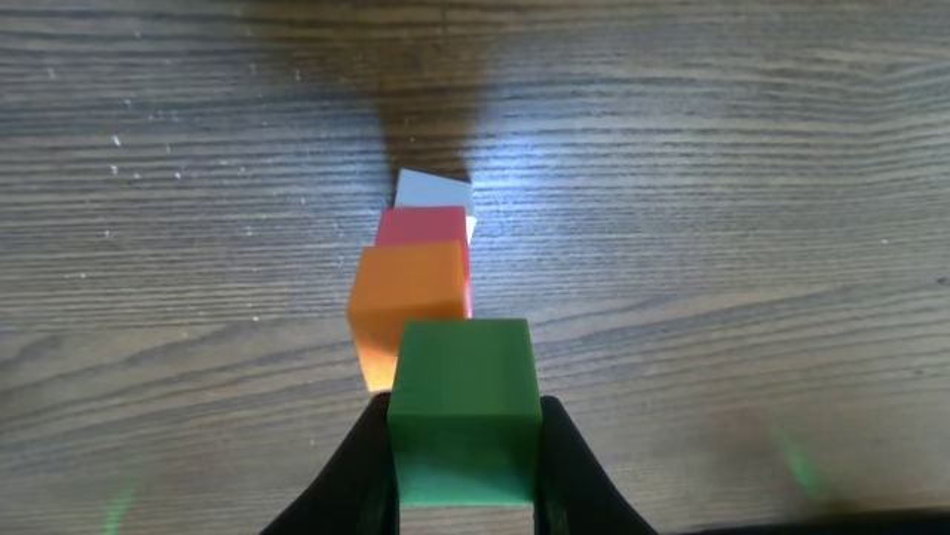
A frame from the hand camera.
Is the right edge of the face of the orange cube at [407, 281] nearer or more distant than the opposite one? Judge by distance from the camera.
Nearer
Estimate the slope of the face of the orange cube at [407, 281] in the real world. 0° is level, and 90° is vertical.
84°
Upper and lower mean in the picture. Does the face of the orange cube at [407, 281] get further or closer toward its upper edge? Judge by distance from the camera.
Further
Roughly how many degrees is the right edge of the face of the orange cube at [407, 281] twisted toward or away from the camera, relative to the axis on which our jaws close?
6° toward
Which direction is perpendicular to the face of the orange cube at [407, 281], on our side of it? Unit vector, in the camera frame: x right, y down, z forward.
(-0.09, -0.76, -0.64)
